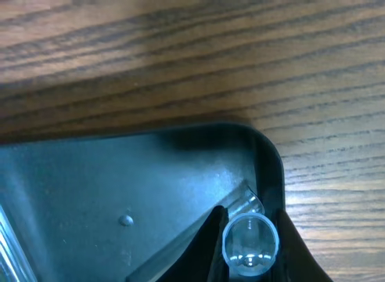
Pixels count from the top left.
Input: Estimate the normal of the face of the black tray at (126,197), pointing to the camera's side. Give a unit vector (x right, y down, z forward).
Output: (-0.17, 0.30, -0.94)
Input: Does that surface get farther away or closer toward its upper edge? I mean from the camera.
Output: closer
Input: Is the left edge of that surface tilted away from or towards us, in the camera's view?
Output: away from us
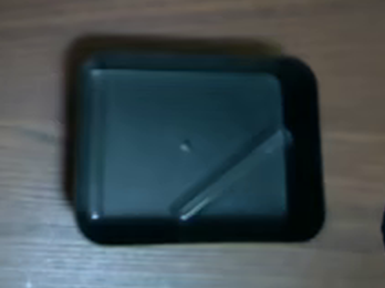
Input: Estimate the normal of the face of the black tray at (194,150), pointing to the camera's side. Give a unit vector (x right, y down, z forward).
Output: (0.32, 0.00, -0.95)
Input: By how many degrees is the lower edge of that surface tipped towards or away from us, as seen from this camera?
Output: 0 degrees
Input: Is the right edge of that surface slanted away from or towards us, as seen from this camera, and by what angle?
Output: away from us by 19 degrees
